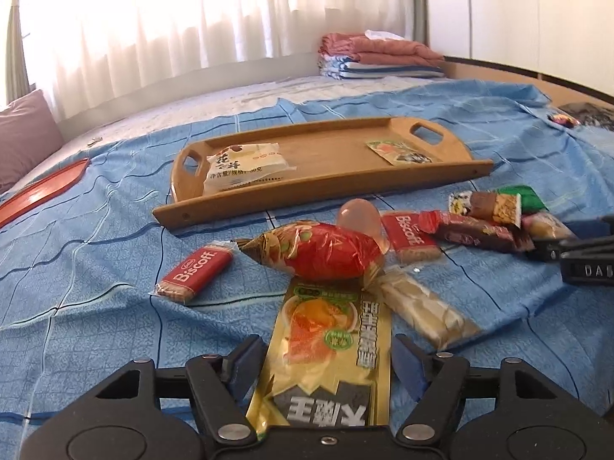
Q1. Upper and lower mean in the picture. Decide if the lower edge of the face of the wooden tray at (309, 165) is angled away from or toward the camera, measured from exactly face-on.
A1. Toward.

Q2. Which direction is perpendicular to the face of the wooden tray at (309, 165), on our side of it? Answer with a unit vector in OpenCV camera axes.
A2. [-0.07, -0.86, -0.51]

